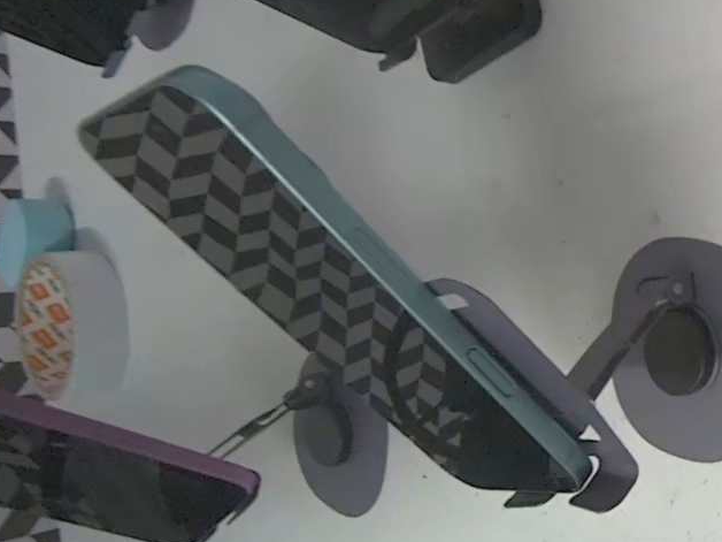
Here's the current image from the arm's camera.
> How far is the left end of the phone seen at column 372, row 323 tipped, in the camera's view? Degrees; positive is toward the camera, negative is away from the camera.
9
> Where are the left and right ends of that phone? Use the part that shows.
column 120, row 99 and column 569, row 499
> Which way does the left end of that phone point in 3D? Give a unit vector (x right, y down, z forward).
x=-0.68, y=-0.73, z=-0.11
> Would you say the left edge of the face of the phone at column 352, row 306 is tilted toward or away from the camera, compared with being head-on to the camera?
Away
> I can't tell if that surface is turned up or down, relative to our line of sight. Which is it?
Down
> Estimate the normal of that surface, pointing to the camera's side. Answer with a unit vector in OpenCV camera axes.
x=-0.62, y=0.63, z=-0.47
